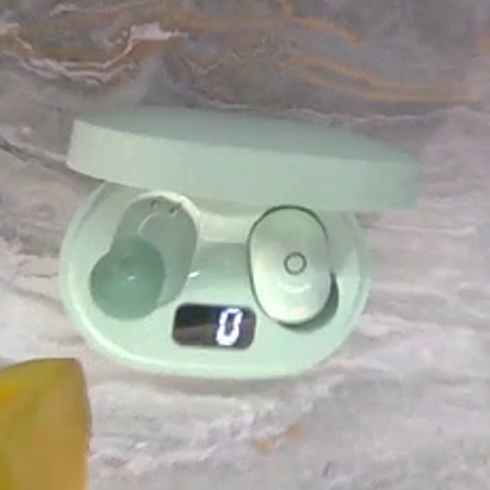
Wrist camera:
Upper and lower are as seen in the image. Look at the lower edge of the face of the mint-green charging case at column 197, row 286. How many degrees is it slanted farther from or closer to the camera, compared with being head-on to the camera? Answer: farther by 14°
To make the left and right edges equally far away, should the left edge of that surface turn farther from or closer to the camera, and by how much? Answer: turn it farther from the camera by 4°
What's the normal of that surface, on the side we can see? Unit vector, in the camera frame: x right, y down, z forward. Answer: x=0.12, y=0.19, z=-0.97
